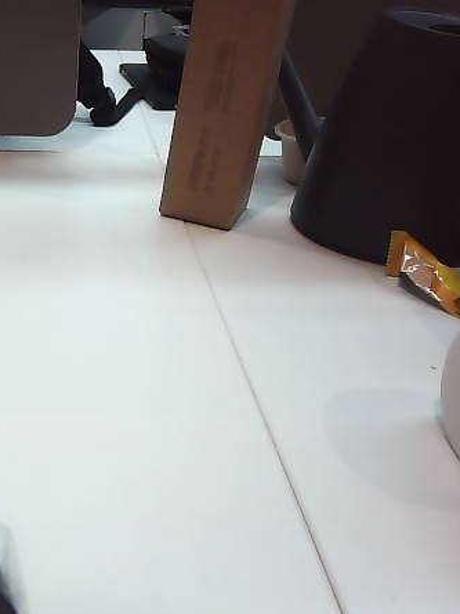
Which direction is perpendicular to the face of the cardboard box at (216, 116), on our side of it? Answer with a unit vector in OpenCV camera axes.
(-0.22, 0.43, -0.88)

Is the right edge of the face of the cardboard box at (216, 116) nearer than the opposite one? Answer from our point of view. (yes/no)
yes

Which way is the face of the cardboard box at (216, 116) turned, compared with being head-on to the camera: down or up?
down

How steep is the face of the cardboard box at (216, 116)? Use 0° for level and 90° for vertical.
90 degrees

